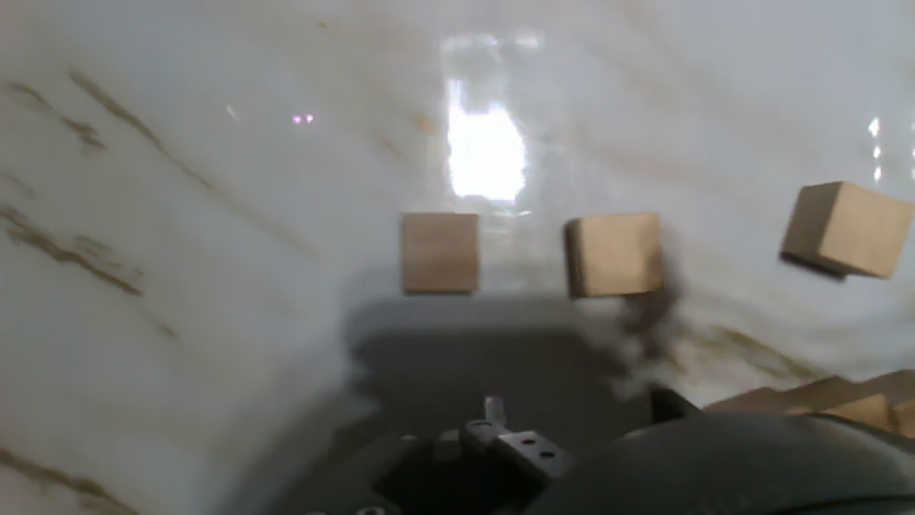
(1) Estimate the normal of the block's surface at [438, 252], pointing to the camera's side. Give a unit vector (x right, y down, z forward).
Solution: (0.05, 0.05, -1.00)
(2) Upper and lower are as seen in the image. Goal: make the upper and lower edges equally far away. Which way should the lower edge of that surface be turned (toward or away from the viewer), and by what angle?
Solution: Turn it 3° toward the viewer
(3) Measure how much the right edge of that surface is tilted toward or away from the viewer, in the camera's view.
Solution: 1° away from the viewer
